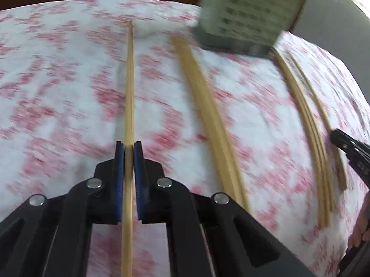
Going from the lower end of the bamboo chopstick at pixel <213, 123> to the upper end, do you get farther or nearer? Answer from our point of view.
farther
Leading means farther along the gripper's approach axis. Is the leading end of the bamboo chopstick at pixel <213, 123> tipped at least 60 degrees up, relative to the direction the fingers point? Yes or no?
no
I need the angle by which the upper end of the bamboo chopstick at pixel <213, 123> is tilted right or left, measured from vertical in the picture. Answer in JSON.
{"direction": "left", "degrees": 19}
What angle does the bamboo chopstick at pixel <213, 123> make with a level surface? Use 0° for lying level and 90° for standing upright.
1 degree
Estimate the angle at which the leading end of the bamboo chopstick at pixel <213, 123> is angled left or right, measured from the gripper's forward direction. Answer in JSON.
{"direction": "left", "degrees": 6}
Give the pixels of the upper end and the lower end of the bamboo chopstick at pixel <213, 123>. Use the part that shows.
<175, 35> and <238, 215>
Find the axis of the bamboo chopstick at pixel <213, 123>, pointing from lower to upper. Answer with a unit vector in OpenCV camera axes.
x=-0.24, y=-0.89, z=0.39
